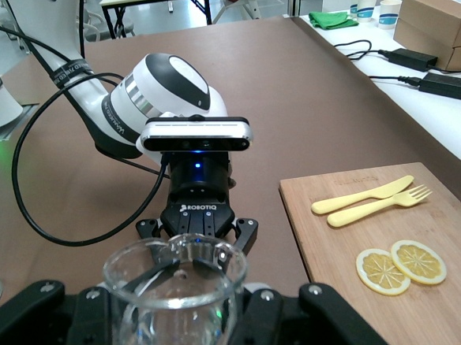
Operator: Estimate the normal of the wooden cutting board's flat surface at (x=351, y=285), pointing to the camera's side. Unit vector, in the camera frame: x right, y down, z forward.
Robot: x=-0.07, y=-0.75, z=-0.66
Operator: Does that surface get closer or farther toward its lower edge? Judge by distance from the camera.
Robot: closer
